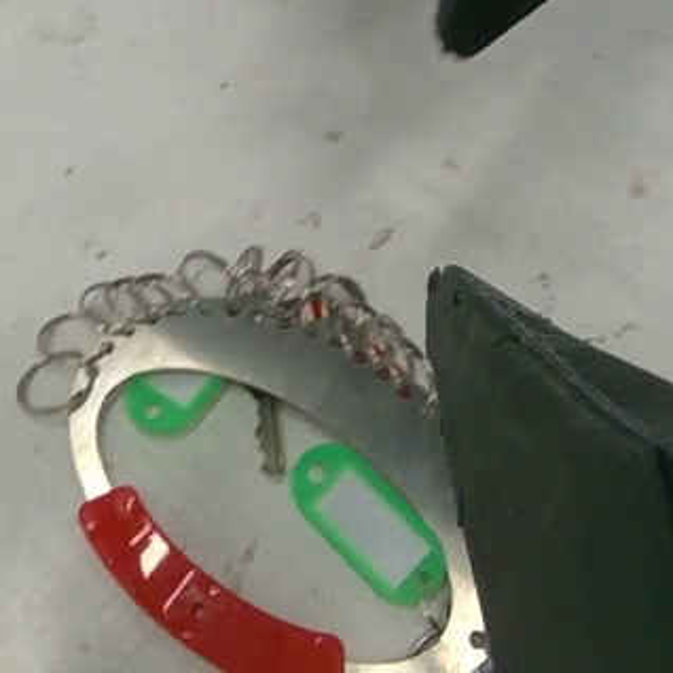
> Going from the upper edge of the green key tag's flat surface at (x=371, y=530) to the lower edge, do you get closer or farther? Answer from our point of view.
Closer
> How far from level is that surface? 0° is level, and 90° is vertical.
3°
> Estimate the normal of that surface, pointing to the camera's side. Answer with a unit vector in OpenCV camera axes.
x=0.09, y=-0.41, z=-0.91
